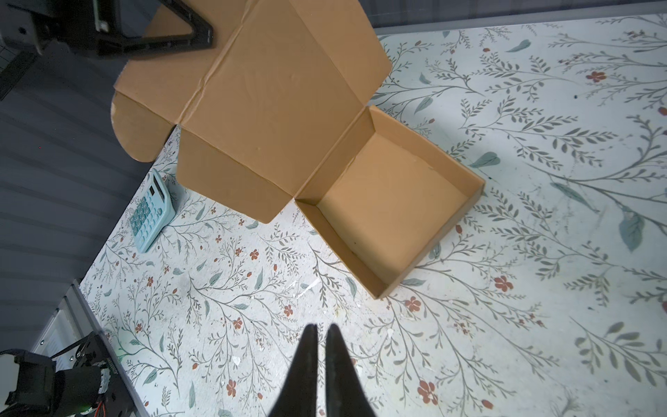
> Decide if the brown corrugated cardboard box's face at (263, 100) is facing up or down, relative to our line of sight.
Down.
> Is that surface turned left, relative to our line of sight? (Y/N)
N
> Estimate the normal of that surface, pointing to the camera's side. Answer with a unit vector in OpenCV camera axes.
[0.48, 0.58, -0.66]
